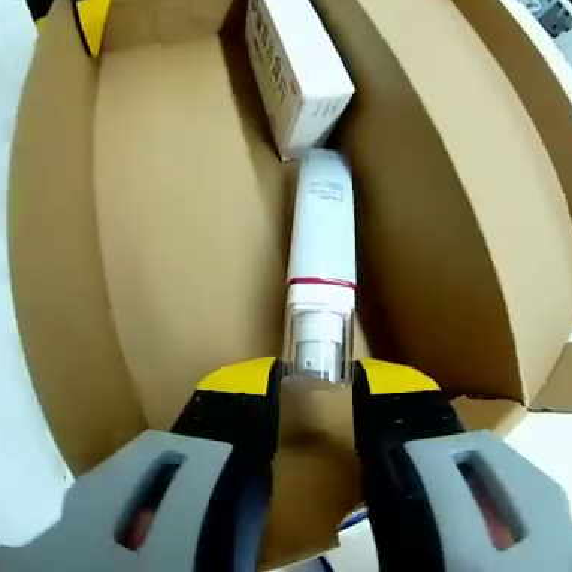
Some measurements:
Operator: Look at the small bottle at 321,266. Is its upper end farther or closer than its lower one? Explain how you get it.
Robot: Ends: upper 323,150; lower 319,382
Axis, lower to upper (right, down, forward): x=0.07, y=-0.93, z=0.35
Result: farther
